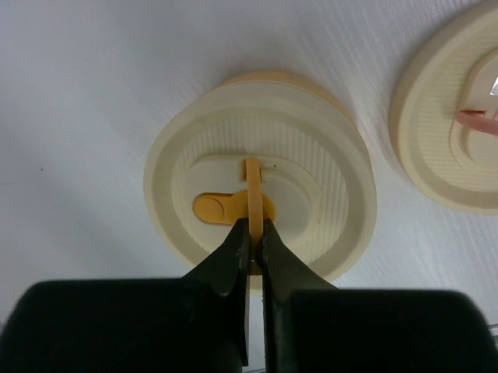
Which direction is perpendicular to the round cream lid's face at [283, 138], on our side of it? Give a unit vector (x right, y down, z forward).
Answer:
x=-0.13, y=0.49, z=-0.86
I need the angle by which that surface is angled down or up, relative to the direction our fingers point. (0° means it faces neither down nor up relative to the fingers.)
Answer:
21° up
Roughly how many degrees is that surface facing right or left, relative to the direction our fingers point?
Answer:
6° left
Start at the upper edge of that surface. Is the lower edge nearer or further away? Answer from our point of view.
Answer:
Further away
